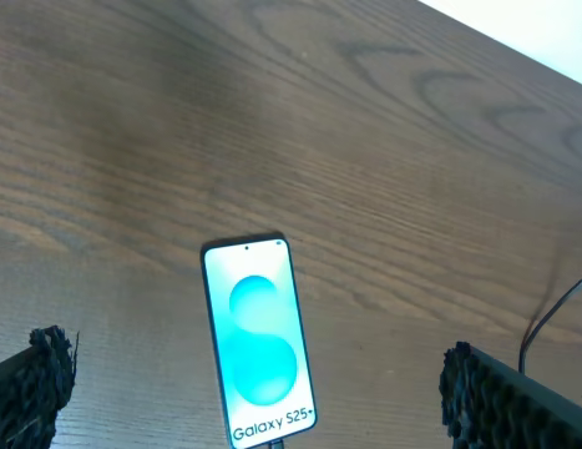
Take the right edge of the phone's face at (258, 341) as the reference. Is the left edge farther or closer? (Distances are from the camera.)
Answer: Closer
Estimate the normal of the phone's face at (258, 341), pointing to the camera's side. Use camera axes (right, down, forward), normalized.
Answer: (0.41, -0.14, -0.90)
